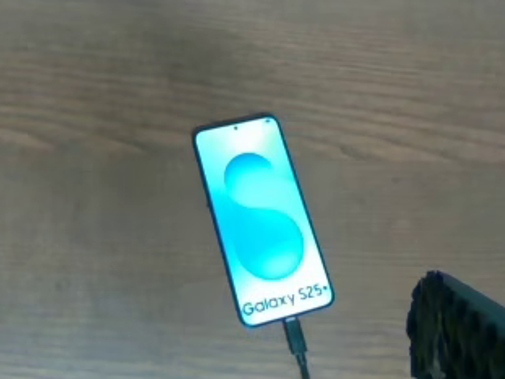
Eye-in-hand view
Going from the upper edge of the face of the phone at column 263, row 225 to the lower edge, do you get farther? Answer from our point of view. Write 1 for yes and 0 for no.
0
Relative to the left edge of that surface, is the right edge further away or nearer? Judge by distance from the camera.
Further away
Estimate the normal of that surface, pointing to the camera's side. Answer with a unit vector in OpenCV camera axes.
x=0.18, y=-0.24, z=-0.95
